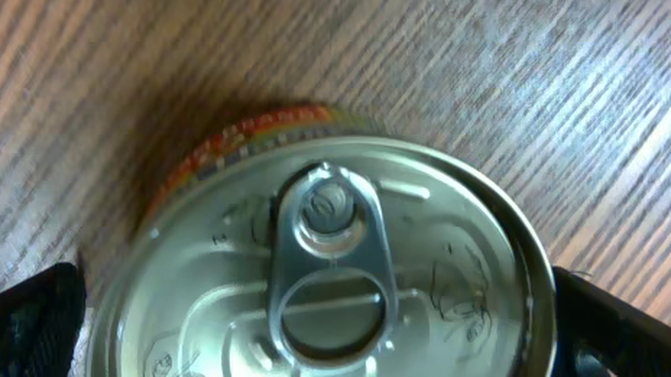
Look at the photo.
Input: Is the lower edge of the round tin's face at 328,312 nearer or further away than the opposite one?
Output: further away
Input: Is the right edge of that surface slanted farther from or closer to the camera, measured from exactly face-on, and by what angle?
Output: 13 degrees farther
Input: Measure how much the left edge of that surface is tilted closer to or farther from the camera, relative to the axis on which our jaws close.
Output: 9 degrees closer
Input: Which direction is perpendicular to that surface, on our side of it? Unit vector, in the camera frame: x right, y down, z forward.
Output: x=0.20, y=0.34, z=-0.92
